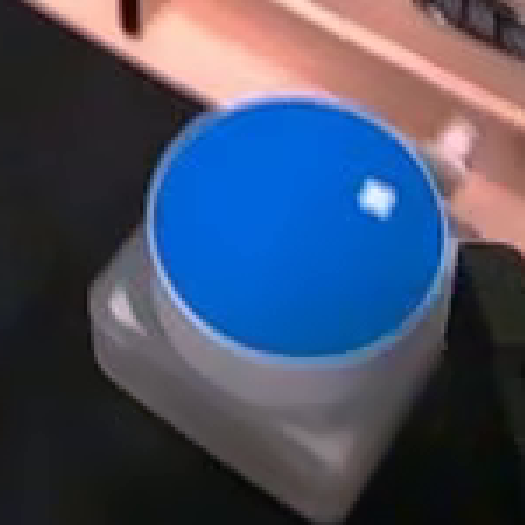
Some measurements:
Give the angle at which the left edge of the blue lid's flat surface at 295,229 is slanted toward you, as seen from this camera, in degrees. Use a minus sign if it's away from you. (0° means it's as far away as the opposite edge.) 2
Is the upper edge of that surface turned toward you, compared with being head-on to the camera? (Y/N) N
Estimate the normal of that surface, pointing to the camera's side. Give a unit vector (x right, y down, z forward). x=0.01, y=-0.46, z=-0.89
